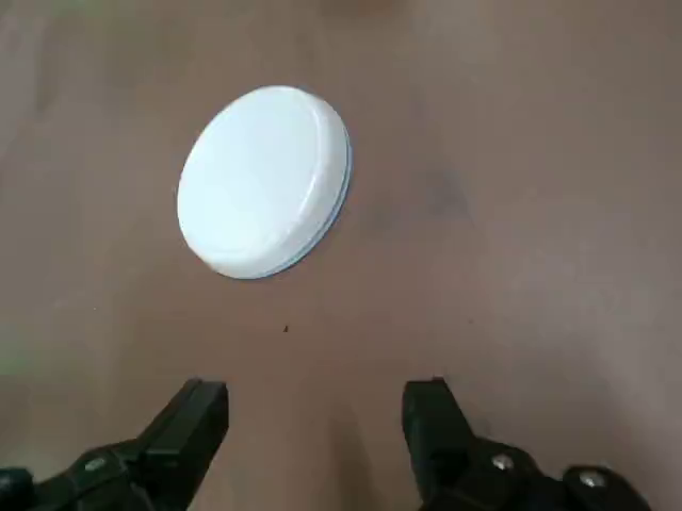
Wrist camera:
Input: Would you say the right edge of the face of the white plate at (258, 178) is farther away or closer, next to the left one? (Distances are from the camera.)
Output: Closer.
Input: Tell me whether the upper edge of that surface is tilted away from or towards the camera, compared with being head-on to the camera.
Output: Away.
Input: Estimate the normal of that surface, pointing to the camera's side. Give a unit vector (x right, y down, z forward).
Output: [-0.45, -0.28, -0.85]
